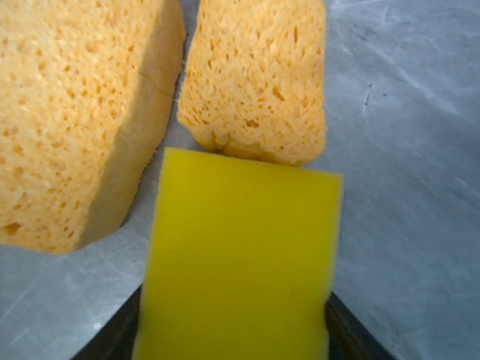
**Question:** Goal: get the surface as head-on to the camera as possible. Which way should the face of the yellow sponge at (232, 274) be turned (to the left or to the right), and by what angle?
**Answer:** turn it to the left by 2 degrees

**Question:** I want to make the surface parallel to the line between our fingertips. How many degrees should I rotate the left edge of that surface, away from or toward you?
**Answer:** turn it away from me by 2 degrees

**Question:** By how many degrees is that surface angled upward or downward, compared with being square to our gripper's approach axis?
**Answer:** upward by 32 degrees

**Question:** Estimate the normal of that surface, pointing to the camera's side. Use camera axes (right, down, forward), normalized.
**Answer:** (0.06, -0.05, -1.00)

